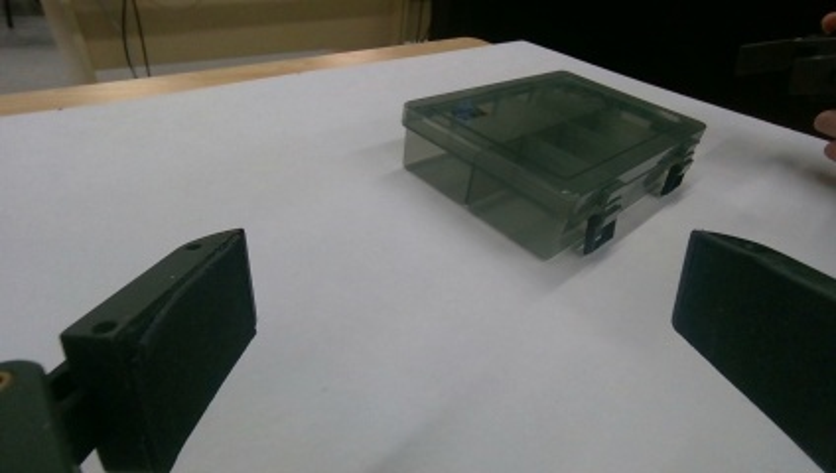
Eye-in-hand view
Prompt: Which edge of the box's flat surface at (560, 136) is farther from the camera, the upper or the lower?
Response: Upper

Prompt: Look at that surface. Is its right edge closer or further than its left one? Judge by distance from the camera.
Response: Further

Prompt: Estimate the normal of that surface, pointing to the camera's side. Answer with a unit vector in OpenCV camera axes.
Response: (0.12, -0.79, -0.60)

